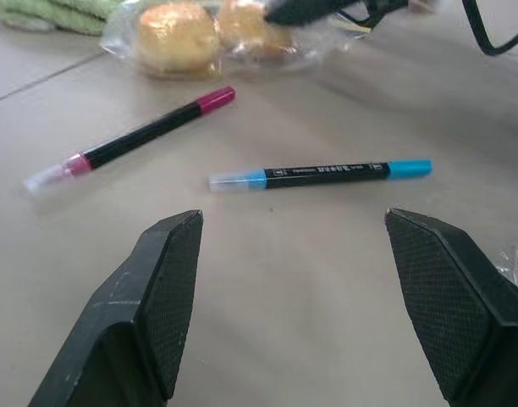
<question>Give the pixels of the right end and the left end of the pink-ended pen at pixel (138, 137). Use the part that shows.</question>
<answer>(235, 91) and (28, 189)</answer>
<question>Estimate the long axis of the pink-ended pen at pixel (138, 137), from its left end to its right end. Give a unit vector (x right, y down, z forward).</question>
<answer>[0.73, -0.51, 0.45]</answer>
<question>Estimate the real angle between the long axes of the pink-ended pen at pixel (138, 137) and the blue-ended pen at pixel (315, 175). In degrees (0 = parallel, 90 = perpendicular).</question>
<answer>34°</answer>
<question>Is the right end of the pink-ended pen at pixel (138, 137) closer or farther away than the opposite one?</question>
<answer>farther away</answer>
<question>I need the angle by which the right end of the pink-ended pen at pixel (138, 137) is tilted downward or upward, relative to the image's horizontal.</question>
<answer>up by 25°</answer>
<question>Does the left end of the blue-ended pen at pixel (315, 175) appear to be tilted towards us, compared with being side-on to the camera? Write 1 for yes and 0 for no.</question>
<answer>1</answer>
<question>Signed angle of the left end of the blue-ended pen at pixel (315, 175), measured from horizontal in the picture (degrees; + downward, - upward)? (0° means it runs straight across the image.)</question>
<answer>4</answer>
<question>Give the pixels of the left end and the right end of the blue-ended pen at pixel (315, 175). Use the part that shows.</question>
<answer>(209, 184) and (432, 166)</answer>
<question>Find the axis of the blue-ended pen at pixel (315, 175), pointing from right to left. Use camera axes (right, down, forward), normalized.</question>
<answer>[-0.98, 0.09, -0.15]</answer>
